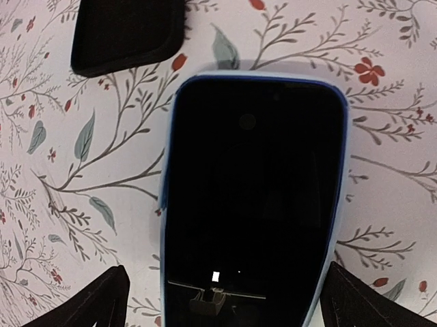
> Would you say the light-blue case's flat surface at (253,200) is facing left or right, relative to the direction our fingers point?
left
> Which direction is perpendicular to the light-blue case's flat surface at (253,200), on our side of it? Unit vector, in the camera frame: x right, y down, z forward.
[-0.23, 0.05, -0.97]
